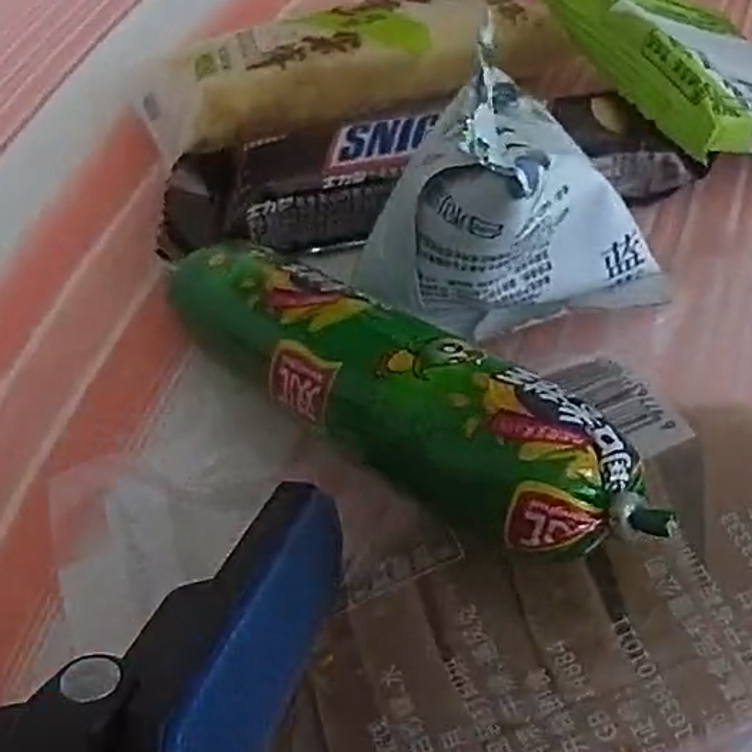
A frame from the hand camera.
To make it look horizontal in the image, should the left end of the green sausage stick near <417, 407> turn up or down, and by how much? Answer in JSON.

{"turn": "down", "degrees": 30}

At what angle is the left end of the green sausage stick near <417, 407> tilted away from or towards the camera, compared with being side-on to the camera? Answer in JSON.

{"direction": "away", "degrees": 41}

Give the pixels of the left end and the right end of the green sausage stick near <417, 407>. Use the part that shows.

<178, 259> and <665, 540>

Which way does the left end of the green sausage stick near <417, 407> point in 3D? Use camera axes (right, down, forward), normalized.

x=-0.67, y=-0.38, z=0.63

